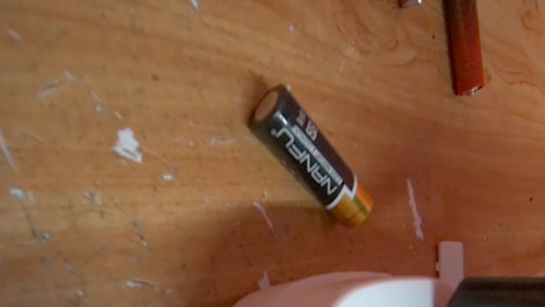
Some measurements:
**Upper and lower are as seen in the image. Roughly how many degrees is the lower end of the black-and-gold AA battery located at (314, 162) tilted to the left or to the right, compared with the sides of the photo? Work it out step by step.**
Ends: lower (362, 222); upper (262, 98)
Result: to the right by 39 degrees

